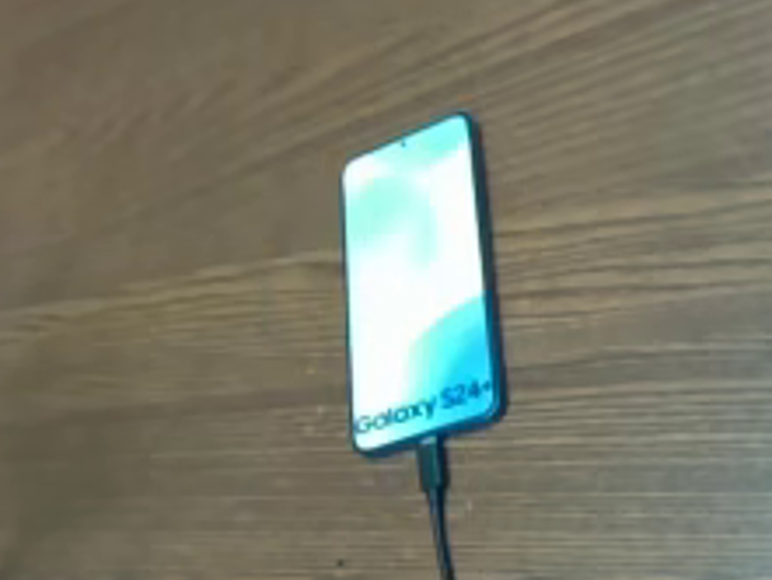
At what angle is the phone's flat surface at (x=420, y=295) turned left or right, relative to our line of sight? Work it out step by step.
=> Normal (right, down, forward): [-0.56, -0.38, -0.73]
Result: 36° left
